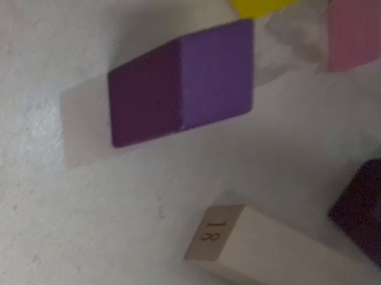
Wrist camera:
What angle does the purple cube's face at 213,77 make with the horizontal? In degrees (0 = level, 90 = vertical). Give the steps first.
Normal (right, down, forward): (0.75, -0.10, -0.65)
Up: (0.75, -0.09, -0.65)
Result: 0°
